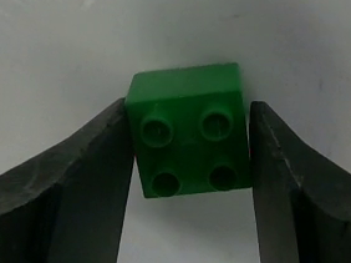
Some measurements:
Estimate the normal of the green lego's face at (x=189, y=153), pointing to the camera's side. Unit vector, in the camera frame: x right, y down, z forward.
x=-0.09, y=0.45, z=-0.89
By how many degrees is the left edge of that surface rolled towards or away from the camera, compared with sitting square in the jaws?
Away by 1°
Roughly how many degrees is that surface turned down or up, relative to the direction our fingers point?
Up by 32°
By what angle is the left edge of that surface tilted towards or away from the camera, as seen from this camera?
Away by 4°
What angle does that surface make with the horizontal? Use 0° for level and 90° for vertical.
3°
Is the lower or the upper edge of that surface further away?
Lower
